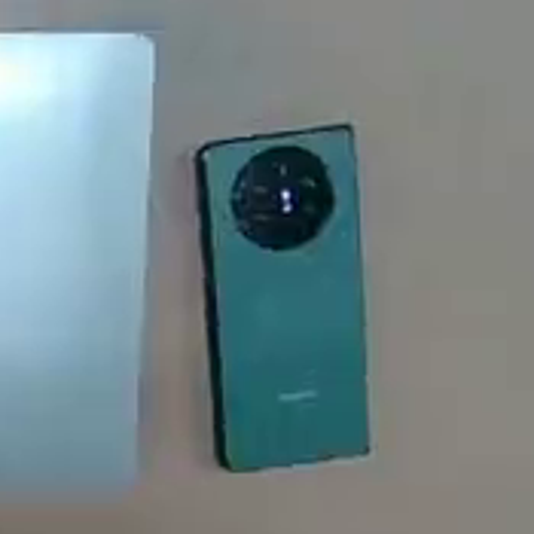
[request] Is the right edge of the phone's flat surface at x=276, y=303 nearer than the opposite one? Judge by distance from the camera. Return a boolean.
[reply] false
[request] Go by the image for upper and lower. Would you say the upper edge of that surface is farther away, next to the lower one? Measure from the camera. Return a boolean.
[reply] false
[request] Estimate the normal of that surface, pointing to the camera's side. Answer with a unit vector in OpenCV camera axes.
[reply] [0.39, 0.10, -0.92]
